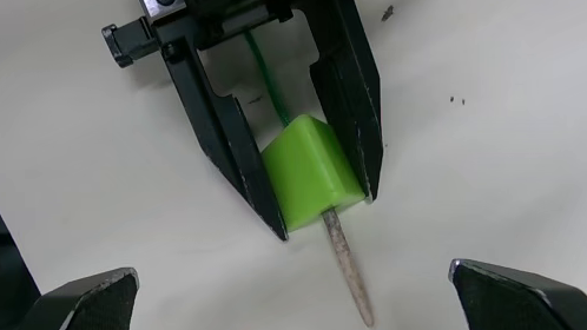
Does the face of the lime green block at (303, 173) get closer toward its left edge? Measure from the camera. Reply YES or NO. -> NO
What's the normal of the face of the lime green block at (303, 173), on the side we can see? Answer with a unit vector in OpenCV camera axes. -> (-0.50, -0.01, -0.86)
